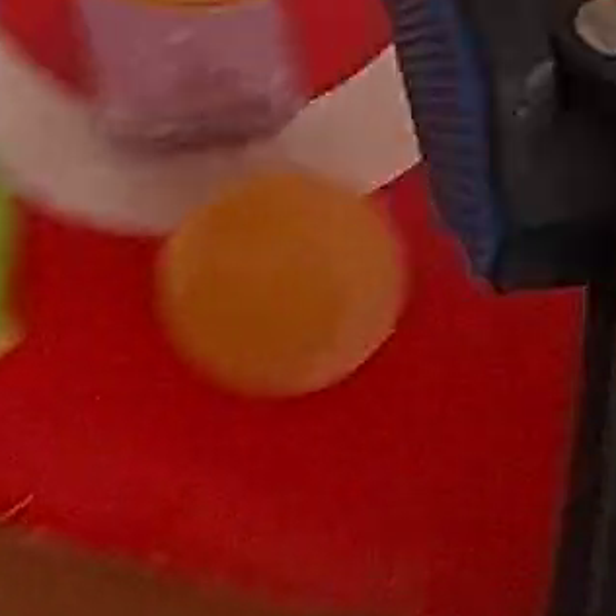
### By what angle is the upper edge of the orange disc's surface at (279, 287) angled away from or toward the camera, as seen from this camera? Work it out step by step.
Normal (right, down, forward): [0.05, 0.03, -1.00]
Result: Toward by 1°

